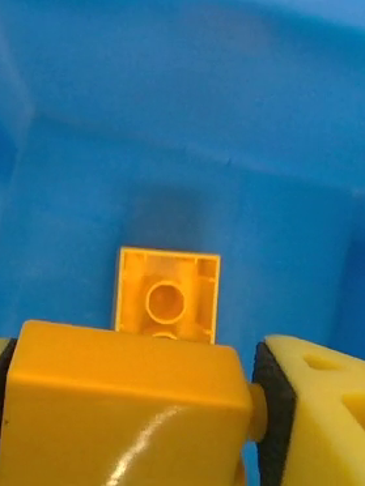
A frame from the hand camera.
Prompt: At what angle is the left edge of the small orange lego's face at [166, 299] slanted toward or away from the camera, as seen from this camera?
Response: toward the camera by 6 deg

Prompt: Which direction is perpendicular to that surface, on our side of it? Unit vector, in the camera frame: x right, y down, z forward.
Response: x=0.13, y=-0.03, z=-0.99

